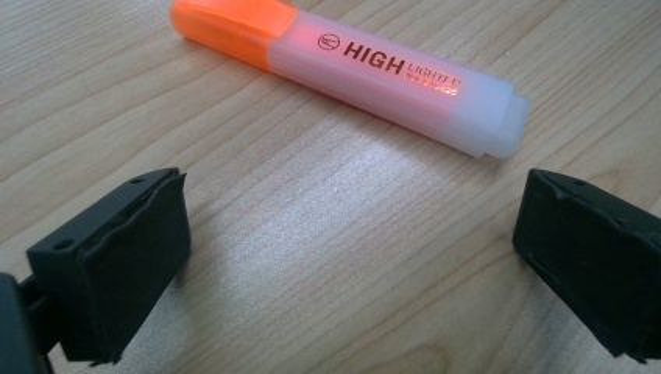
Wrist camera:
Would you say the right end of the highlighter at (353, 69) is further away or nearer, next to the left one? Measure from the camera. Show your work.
Ends: right (525, 132); left (173, 4)
Axis, left to right (right, down, forward): x=0.91, y=0.39, z=-0.16
Result: Nearer.
